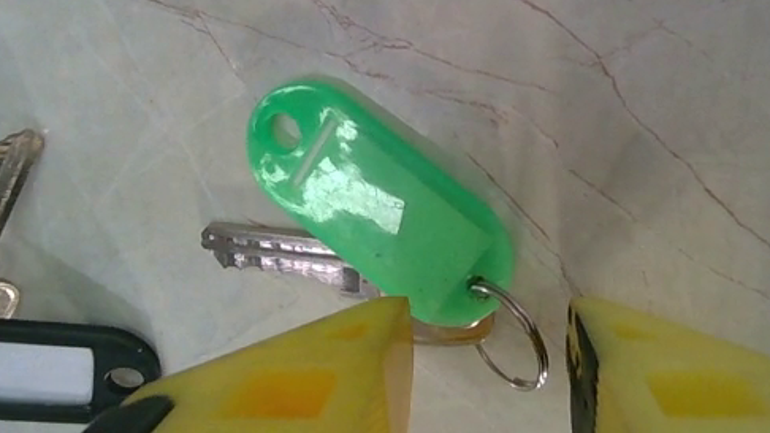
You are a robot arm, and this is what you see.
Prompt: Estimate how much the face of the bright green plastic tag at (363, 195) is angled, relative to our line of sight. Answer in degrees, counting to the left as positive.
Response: 29

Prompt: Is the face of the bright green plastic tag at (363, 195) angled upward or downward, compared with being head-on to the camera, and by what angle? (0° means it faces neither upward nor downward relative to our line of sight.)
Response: down by 17 deg

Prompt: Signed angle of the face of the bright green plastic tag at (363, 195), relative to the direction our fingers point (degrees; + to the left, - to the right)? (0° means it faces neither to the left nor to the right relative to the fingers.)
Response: 18

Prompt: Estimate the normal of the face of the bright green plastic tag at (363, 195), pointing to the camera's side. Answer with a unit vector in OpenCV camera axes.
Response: [-0.43, 0.28, -0.86]

